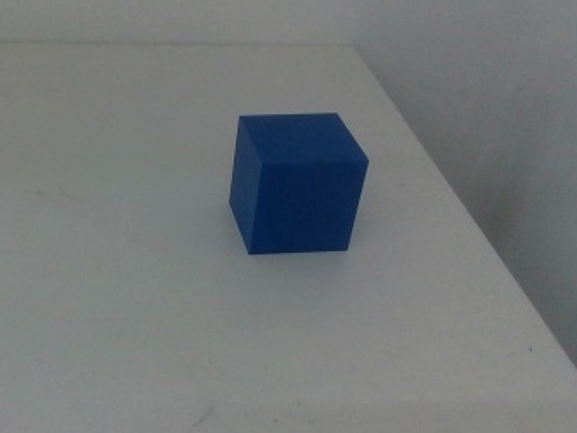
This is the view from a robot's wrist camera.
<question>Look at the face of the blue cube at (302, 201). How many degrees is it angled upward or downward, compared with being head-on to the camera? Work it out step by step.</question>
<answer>Normal (right, down, forward): [0.23, 0.59, -0.77]
Result: downward by 36 degrees</answer>
